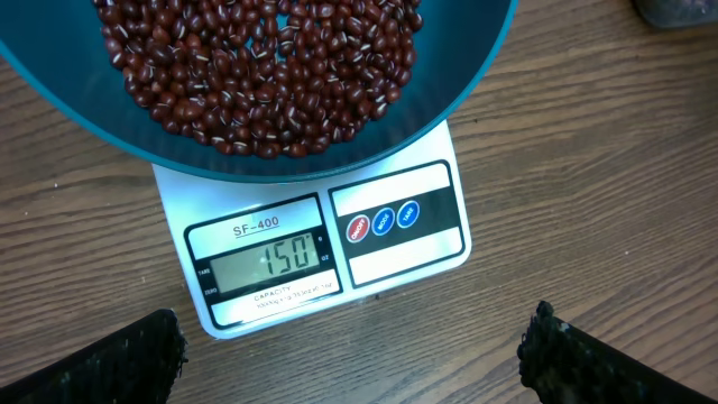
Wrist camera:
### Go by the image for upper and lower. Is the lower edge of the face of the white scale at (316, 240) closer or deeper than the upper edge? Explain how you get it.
Normal (right, down, forward): x=0.20, y=0.10, z=-0.97
Result: Deeper

